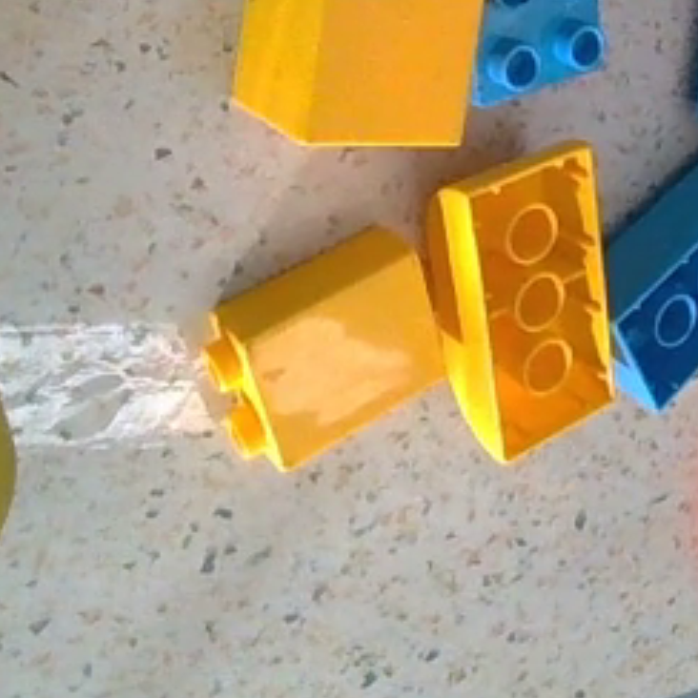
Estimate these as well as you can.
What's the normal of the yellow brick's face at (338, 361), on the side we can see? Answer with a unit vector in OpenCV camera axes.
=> x=0.45, y=0.40, z=-0.80
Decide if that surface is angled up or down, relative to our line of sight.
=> down
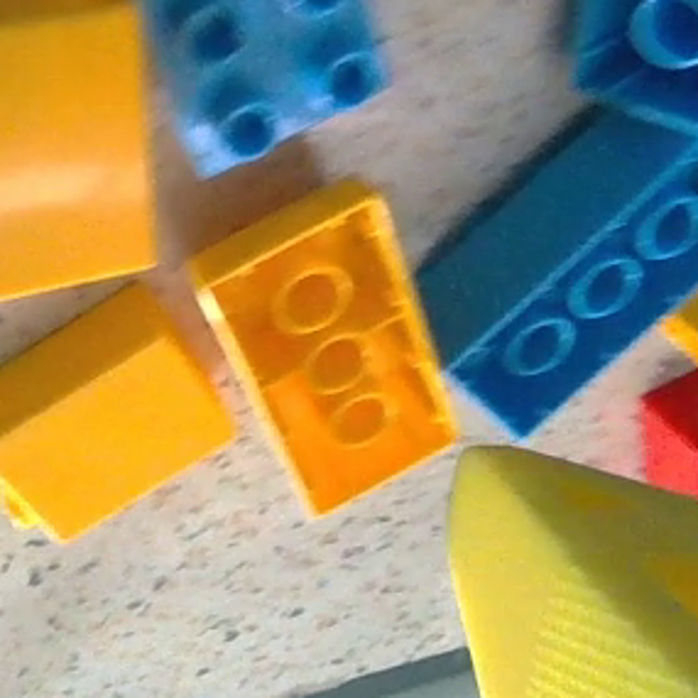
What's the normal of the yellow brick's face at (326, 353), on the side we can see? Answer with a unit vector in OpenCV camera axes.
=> x=0.46, y=0.58, z=-0.68
